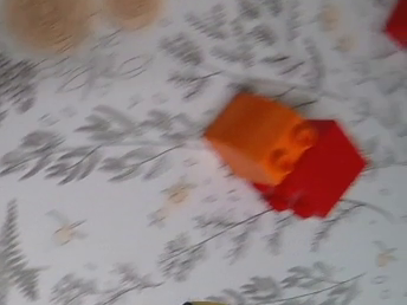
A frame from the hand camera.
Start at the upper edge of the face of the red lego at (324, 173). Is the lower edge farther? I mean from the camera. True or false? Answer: true
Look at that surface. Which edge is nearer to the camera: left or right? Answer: the left edge
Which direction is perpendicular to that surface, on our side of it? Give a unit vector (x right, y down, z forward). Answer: [0.57, 0.08, -0.82]
